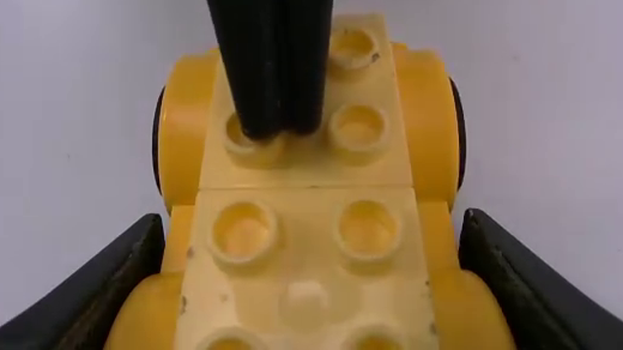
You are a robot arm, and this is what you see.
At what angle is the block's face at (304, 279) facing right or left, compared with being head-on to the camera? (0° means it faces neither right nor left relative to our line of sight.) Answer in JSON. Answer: {"direction": "left", "degrees": 5}
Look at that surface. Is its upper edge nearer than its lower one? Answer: no
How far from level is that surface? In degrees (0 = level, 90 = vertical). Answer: 2°
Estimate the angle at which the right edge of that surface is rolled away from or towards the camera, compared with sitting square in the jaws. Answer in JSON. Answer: {"direction": "towards", "degrees": 3}
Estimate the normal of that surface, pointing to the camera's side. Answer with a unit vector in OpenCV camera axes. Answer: [-0.07, -0.43, -0.90]
